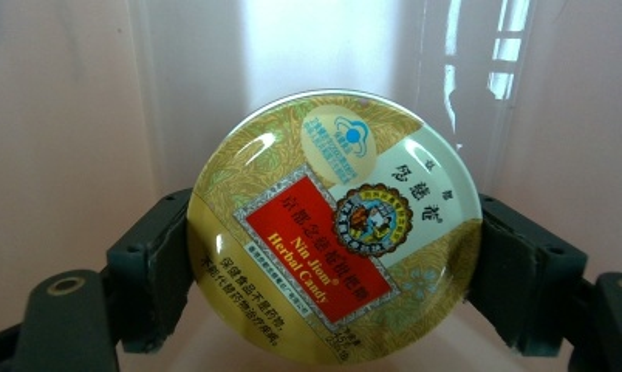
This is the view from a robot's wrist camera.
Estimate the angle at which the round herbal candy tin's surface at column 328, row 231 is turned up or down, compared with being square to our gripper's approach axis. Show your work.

Normal (right, down, forward): x=0.01, y=0.21, z=-0.98
Fingers: x=-0.05, y=-0.30, z=0.95
Result: Up by 5 degrees

